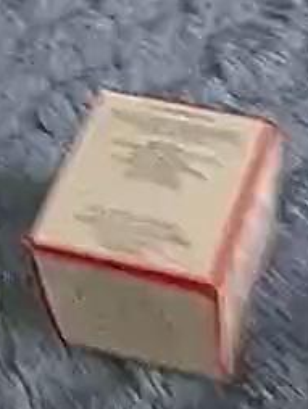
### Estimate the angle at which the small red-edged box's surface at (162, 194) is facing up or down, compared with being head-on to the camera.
up by 35 degrees

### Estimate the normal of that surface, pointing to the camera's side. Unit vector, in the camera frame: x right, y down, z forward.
[-0.10, -0.56, -0.82]

